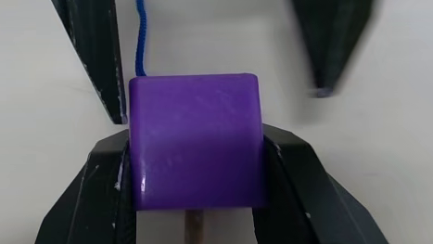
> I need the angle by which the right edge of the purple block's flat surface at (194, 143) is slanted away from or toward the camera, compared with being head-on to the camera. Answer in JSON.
{"direction": "away", "degrees": 4}
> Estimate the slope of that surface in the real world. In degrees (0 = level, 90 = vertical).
3 degrees
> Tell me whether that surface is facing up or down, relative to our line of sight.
Up
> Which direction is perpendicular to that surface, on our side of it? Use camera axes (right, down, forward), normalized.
[0.12, -0.22, -0.97]
